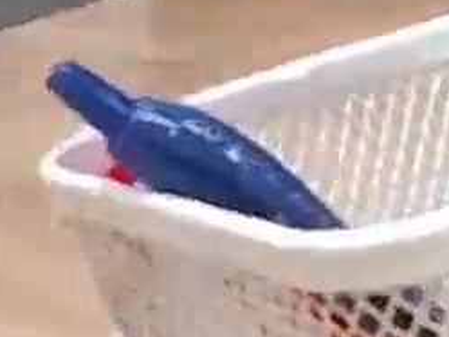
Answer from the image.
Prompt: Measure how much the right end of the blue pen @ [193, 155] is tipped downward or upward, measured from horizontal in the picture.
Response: 26 deg down

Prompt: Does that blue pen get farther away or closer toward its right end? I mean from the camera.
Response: closer

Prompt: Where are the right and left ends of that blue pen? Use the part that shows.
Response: [338, 225] and [44, 81]

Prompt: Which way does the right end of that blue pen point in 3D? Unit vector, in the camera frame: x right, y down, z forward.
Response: [0.89, 0.44, -0.14]

